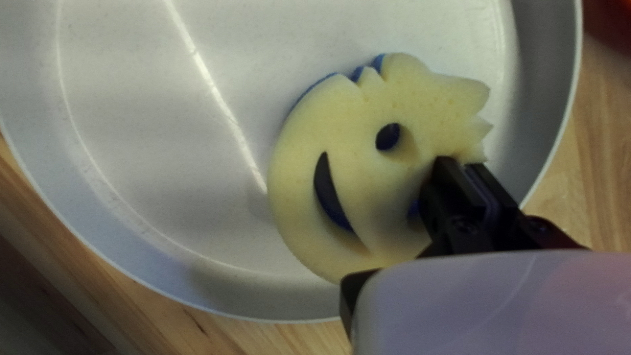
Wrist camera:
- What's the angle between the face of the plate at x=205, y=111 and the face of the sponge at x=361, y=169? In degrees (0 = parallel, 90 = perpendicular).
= 12°
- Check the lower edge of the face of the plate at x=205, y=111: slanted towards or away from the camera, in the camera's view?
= away from the camera
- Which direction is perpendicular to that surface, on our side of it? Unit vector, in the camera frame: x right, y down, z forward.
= x=0.05, y=0.39, z=-0.92
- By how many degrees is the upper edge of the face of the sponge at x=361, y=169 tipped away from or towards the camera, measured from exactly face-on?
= towards the camera by 12°
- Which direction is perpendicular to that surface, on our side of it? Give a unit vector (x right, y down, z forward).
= x=-0.05, y=0.22, z=-0.97
